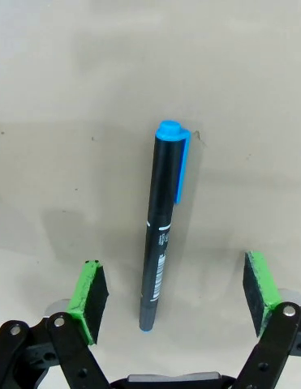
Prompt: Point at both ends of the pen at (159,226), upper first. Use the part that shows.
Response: (174,121) and (145,331)

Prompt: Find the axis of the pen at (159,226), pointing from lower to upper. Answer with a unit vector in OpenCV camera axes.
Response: [0.10, -0.86, -0.50]

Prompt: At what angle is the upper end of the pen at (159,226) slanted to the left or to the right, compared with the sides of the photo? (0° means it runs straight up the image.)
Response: 8 degrees right

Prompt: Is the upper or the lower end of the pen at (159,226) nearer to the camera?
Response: upper

